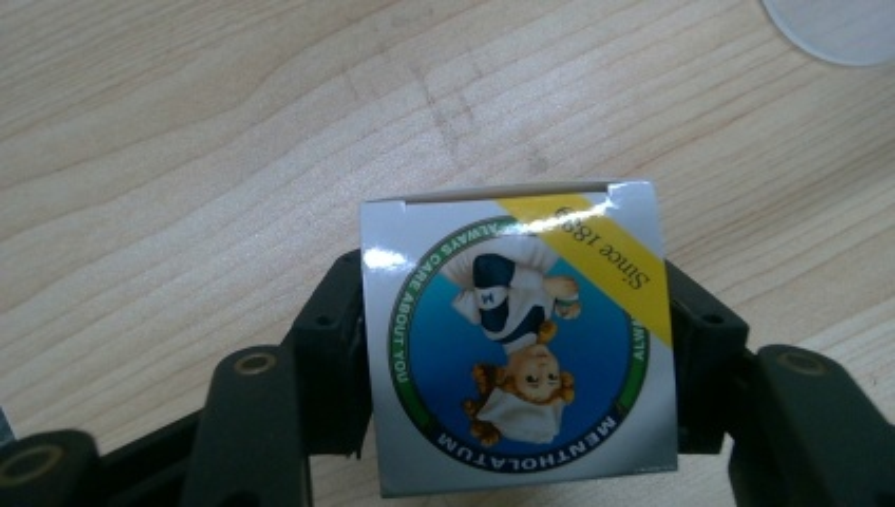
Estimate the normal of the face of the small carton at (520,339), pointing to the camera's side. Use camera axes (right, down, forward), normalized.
[0.01, 0.00, -1.00]
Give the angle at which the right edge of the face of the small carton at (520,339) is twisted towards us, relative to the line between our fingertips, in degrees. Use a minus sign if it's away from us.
-1
